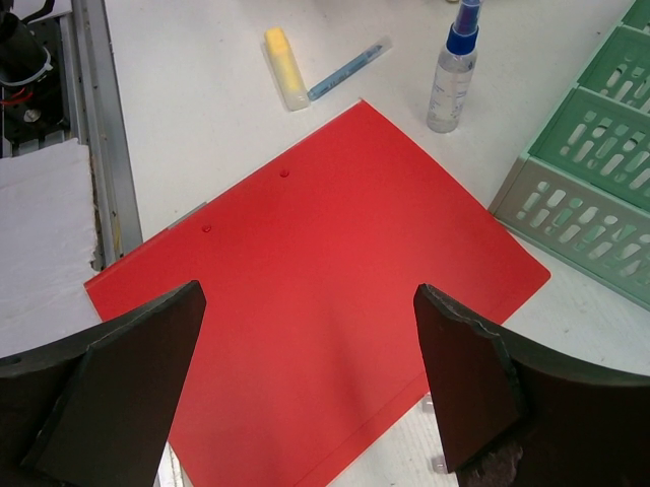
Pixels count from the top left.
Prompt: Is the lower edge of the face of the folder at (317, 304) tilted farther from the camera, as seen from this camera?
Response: nope

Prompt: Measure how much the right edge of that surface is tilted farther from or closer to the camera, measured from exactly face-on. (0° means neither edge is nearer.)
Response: 4° closer to the camera

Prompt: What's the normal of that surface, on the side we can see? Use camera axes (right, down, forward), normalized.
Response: [-0.04, -0.39, -0.92]

